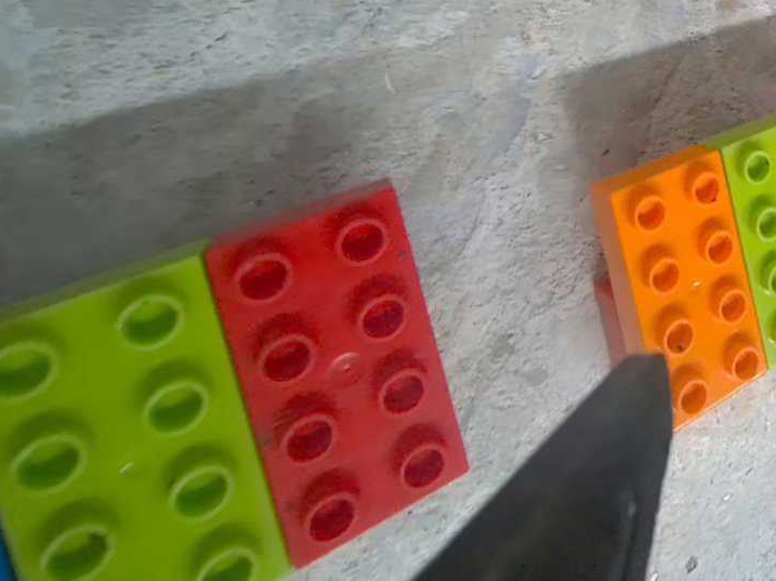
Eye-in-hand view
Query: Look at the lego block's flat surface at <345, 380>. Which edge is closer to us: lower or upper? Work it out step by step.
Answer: Normal (right, down, forward): (0.10, 0.22, -0.97)
Result: The upper edge
